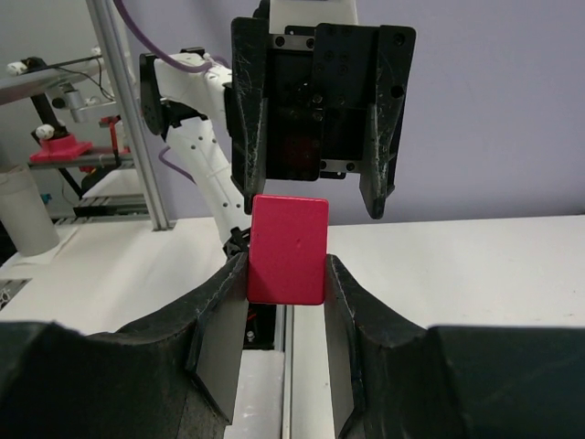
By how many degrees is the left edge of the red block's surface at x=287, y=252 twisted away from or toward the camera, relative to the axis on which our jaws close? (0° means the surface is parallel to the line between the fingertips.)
toward by 4 degrees
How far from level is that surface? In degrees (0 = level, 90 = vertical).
54 degrees
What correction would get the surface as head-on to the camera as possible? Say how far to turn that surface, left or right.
turn it left by 2 degrees
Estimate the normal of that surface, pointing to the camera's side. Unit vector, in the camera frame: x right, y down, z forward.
(0.05, -0.12, -0.99)
